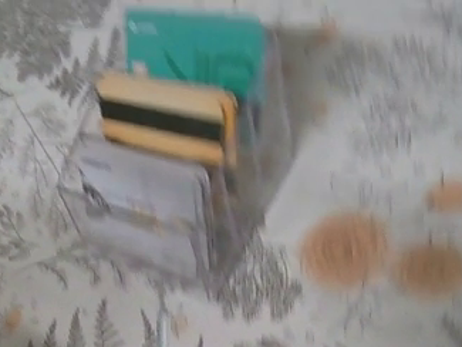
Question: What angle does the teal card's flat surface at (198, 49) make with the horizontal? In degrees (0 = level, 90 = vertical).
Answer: 44°.

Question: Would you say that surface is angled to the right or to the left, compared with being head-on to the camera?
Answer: Left.

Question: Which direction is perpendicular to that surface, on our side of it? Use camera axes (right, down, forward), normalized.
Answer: [-0.58, 0.17, -0.80]

